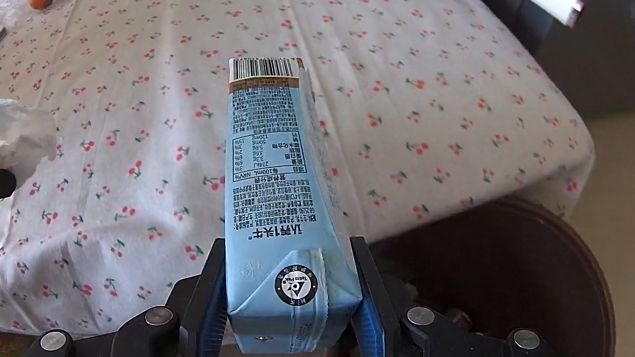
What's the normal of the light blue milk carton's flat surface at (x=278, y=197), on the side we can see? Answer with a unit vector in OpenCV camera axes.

(0.06, -0.60, -0.80)

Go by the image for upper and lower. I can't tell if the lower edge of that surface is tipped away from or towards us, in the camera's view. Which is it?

Towards us.

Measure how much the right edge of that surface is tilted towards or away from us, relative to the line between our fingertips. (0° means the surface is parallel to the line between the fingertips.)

Towards us by 1°.

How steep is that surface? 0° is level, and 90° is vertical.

6°.

